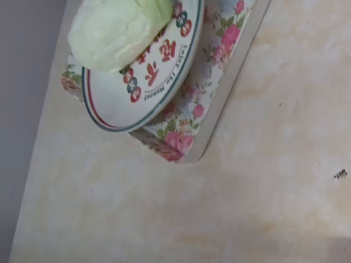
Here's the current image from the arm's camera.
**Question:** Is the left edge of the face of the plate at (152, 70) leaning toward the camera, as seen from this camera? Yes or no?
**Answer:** no

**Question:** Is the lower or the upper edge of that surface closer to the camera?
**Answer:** lower

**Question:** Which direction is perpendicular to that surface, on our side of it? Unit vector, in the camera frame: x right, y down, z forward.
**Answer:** [-0.82, -0.35, -0.46]

